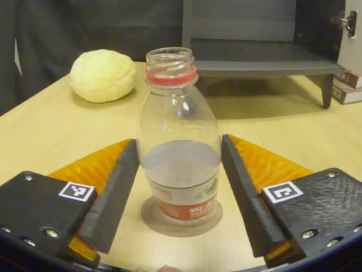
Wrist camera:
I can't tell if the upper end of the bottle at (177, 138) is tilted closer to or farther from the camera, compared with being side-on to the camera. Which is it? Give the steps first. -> Ends: upper (169, 47); lower (187, 225)
Axis, lower to upper (right, down, forward): [-0.08, -0.93, -0.35]
Result: closer
